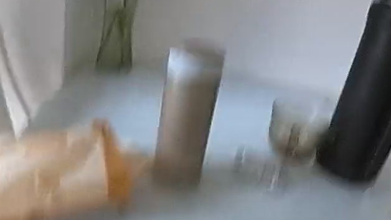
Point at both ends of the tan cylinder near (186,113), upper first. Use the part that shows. (200,43) and (174,185)
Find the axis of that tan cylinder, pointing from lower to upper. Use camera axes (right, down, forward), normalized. (0.17, -0.90, -0.41)
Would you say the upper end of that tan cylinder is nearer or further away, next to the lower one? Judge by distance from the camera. Nearer
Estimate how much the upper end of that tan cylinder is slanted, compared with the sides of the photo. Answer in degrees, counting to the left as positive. -11
